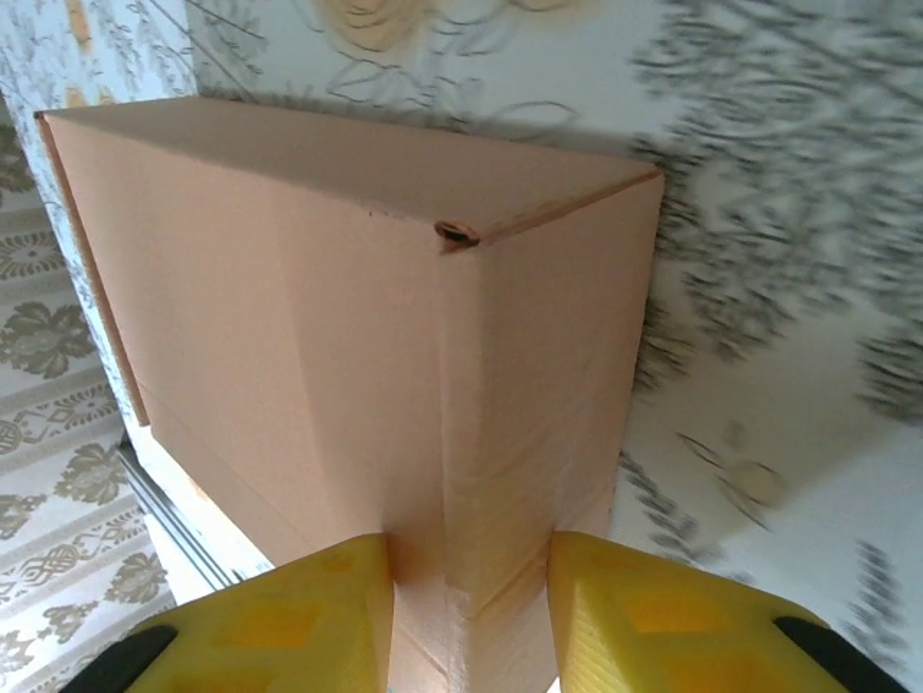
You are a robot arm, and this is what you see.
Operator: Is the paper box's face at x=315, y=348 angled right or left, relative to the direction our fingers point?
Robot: Left.
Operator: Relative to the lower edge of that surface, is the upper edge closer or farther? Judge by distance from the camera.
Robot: Closer.
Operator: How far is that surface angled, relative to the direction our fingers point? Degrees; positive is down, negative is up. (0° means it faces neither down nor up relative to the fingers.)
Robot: 2
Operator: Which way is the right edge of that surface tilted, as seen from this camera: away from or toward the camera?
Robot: Toward.
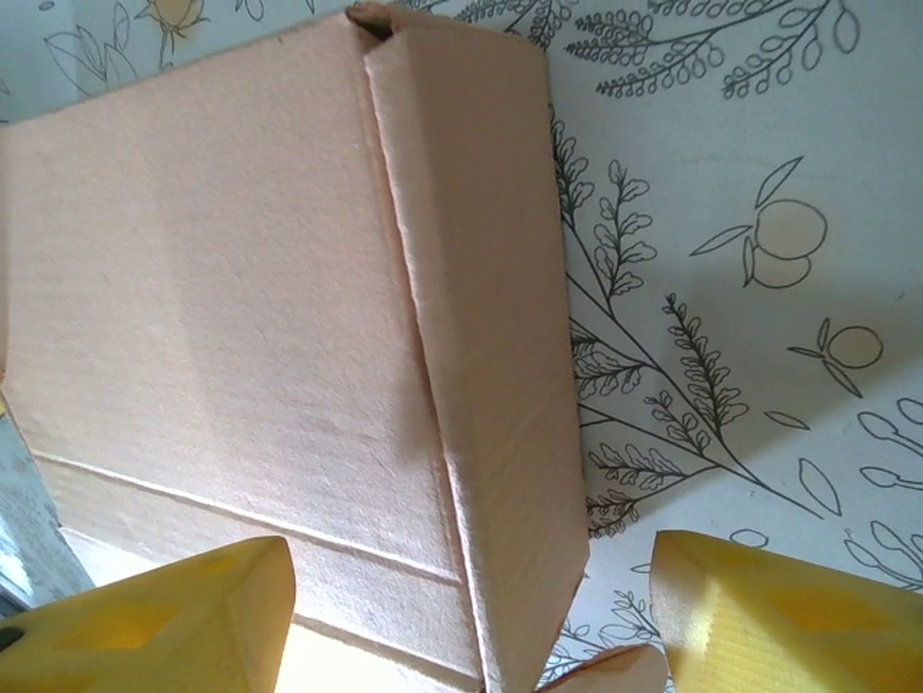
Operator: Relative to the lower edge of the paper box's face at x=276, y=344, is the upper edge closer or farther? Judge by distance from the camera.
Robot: Closer.
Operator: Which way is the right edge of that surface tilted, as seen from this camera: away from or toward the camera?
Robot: Toward.
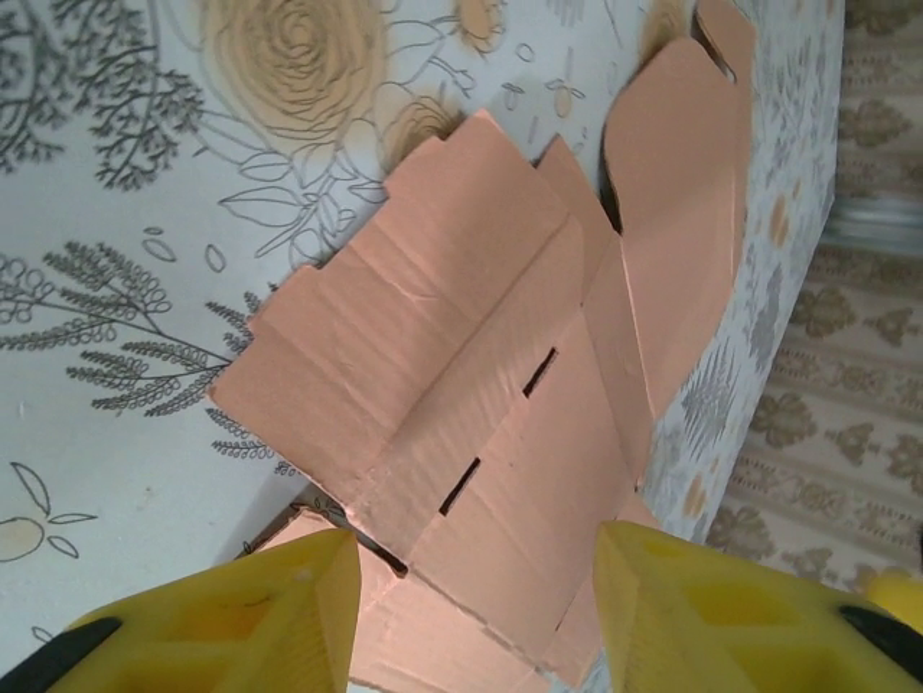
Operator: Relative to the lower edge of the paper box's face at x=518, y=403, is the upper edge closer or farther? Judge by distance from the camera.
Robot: Closer.
